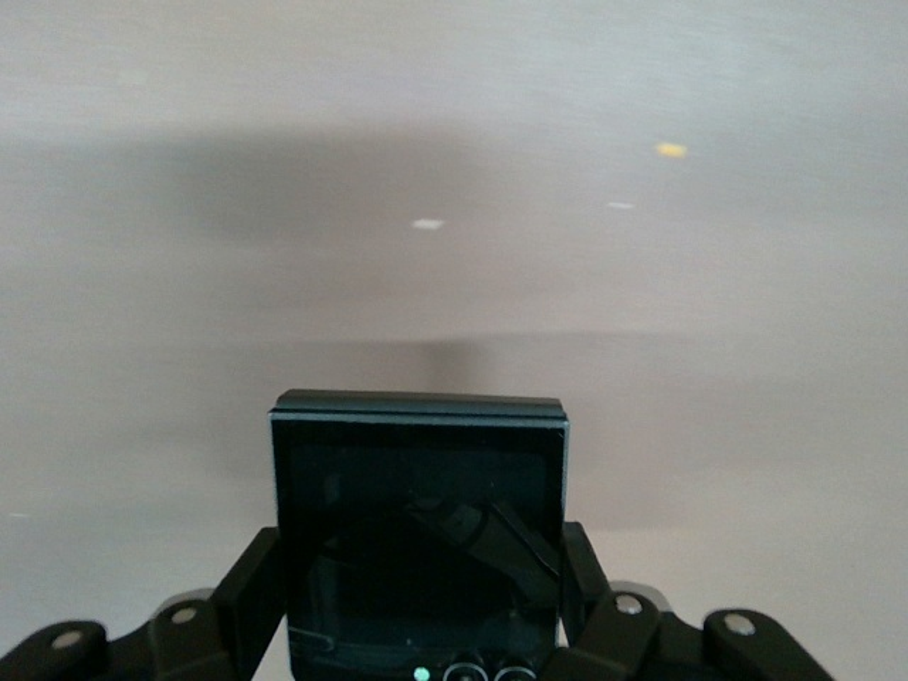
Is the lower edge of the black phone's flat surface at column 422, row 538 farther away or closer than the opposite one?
farther away
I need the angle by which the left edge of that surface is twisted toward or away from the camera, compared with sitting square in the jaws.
4 deg away
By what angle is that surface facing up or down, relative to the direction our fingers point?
5 deg down
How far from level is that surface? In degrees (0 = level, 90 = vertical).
11 deg
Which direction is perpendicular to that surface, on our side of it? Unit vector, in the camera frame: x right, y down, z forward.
[-0.06, 0.19, -0.98]
